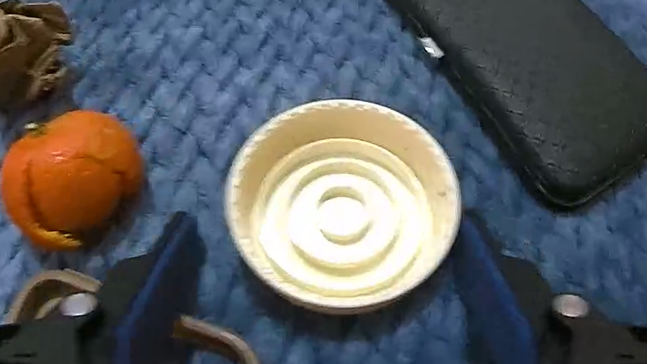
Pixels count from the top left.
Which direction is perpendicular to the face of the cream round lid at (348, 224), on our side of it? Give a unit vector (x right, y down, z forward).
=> x=0.03, y=-0.48, z=-0.87
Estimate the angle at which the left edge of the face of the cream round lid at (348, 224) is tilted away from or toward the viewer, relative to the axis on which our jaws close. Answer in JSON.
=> {"direction": "toward", "degrees": 1}
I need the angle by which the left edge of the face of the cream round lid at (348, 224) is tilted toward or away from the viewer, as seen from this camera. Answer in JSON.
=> {"direction": "toward", "degrees": 5}
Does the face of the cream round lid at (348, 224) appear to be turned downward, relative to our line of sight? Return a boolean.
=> False
